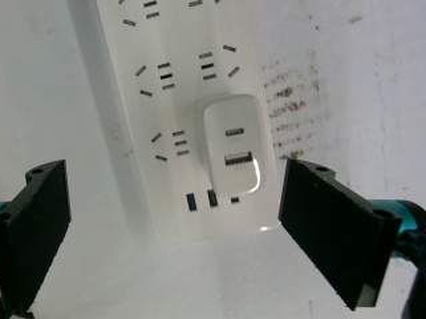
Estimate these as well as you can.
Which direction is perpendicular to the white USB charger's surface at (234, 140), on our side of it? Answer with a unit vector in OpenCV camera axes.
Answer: (0.10, 0.08, -0.99)
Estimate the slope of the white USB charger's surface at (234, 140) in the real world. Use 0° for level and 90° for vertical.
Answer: 9 degrees
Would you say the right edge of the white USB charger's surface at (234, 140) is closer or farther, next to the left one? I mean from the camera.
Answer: farther
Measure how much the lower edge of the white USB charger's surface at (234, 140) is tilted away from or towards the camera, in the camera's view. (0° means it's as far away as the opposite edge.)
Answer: 1 degree away
